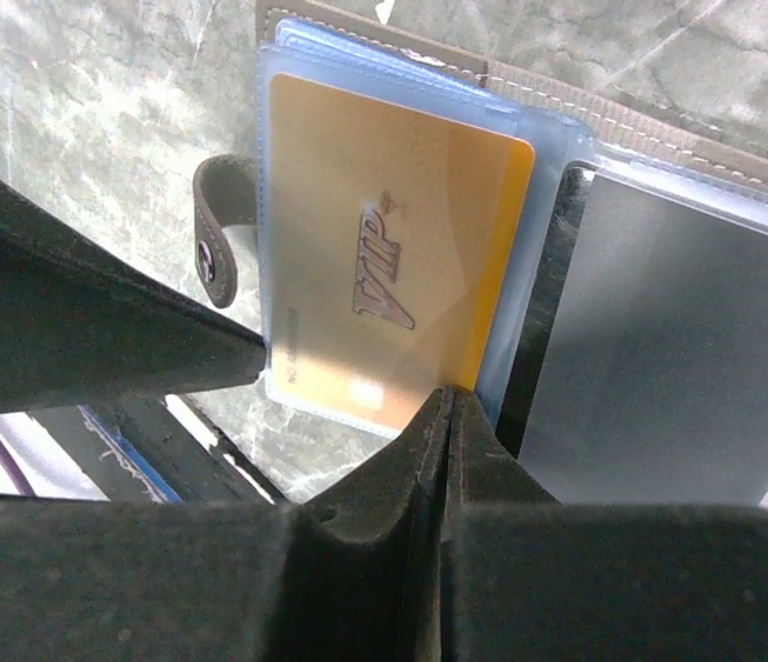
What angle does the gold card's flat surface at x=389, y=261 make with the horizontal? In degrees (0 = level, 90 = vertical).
16 deg
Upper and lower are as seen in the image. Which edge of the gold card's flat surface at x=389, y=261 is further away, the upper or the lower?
the lower edge
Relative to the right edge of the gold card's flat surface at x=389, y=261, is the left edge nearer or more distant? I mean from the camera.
more distant
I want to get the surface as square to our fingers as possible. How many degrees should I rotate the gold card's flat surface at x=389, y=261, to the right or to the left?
turn it 17 deg to the right
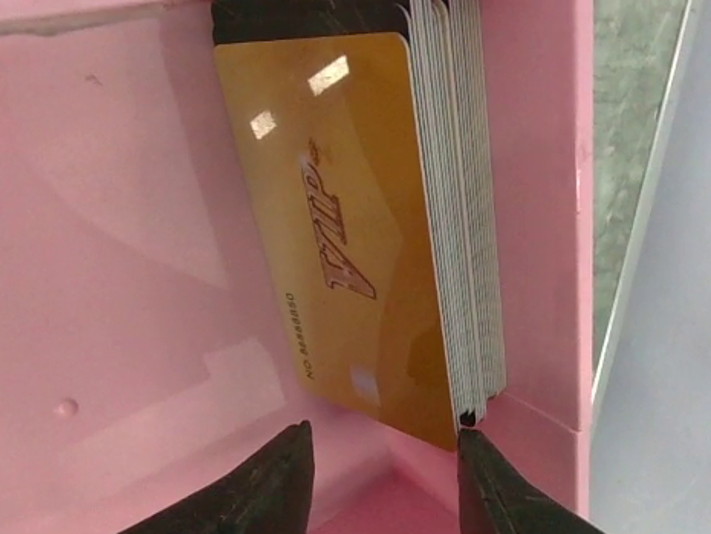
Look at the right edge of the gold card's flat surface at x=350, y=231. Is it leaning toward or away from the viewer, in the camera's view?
toward the viewer
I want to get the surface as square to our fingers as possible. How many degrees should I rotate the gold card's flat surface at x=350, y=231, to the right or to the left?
turn it 41 deg to the right
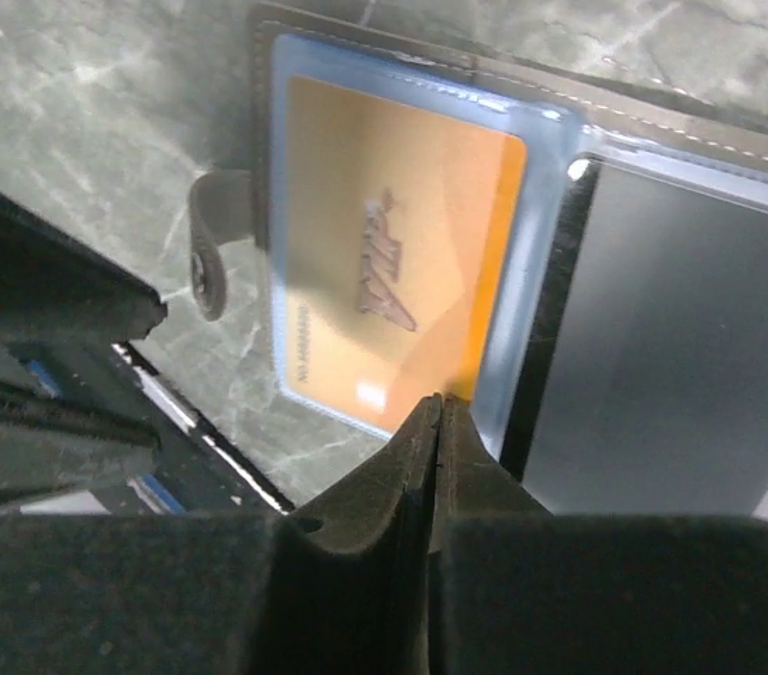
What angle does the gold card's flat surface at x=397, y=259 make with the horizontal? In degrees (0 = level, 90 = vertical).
3 deg
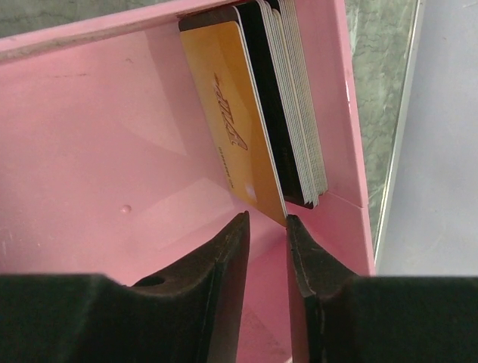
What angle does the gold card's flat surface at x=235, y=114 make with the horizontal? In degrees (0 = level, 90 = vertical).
89 deg
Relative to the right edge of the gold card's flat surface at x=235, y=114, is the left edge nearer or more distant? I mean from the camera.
more distant
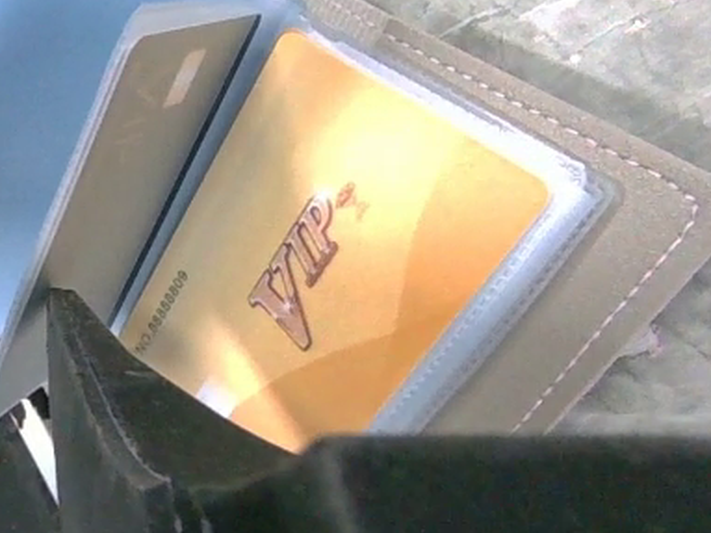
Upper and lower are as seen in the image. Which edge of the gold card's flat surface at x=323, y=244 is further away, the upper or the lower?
the lower edge
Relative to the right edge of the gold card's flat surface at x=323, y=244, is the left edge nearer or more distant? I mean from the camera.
more distant
